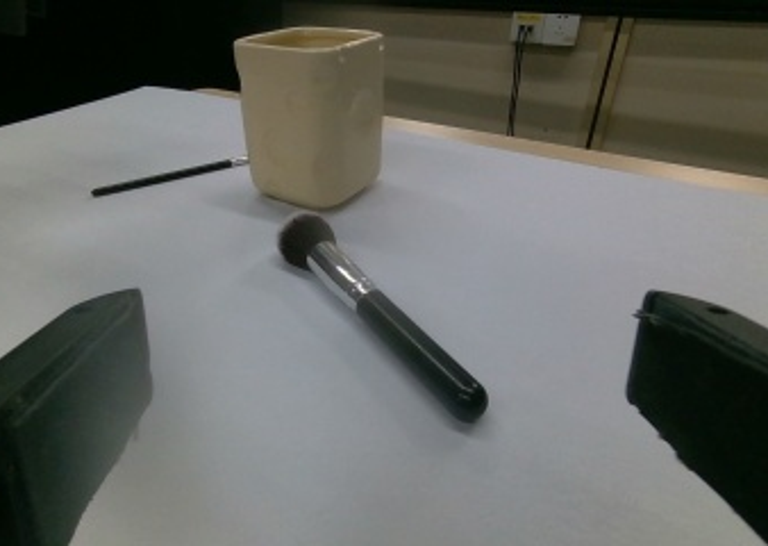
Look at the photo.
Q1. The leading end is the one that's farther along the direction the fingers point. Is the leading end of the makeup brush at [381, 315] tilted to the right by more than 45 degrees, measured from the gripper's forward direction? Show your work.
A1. Ends: left [285, 223]; right [483, 412]
Axis, right to left (right, down, forward): [-0.56, -0.48, 0.67]
Fingers: [-0.08, -0.31, 0.95]
Result: no

